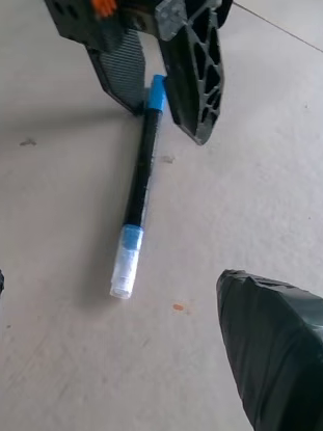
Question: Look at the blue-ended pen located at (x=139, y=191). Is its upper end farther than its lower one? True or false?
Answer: true

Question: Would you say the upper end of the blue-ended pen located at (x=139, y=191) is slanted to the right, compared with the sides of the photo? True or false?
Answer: true

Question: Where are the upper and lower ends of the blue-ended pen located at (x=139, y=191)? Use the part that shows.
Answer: (x=159, y=75) and (x=120, y=298)

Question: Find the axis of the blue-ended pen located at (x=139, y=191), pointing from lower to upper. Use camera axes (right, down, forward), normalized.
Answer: x=0.10, y=-0.79, z=0.60

